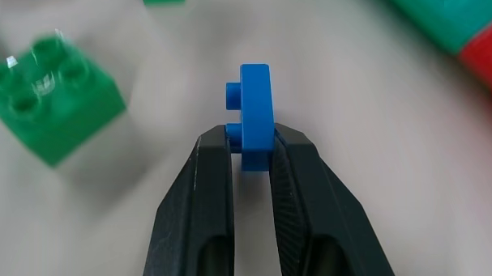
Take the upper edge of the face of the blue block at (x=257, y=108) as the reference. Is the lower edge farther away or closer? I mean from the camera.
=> Closer
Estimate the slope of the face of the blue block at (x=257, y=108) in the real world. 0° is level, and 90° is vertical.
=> 5°
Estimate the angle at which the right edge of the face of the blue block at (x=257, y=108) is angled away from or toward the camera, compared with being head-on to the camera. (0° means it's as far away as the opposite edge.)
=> 5° away
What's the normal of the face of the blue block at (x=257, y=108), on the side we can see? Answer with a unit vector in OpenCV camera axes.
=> (0.04, -0.37, -0.93)
